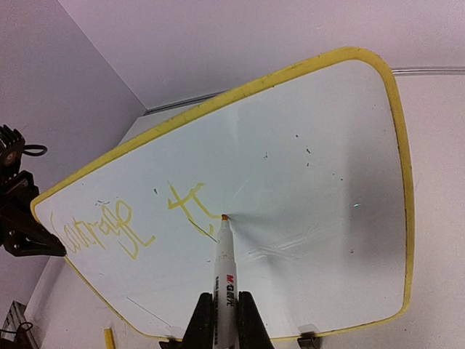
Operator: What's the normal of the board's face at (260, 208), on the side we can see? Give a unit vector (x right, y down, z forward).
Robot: [-0.21, 0.44, -0.87]
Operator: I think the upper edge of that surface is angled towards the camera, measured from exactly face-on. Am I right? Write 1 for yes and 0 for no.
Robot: 1
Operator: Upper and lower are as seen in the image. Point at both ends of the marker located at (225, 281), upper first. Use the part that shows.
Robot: (224, 214) and (226, 348)
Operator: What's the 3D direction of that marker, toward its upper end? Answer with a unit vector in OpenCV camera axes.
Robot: [-0.03, -0.36, 0.93]
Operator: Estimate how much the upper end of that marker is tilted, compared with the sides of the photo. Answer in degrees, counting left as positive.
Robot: 1
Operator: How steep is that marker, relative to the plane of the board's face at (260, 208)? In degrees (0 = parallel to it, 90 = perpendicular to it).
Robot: 75°
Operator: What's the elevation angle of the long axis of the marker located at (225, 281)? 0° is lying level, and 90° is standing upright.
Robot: 23°
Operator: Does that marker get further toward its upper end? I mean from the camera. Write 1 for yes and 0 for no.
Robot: 1
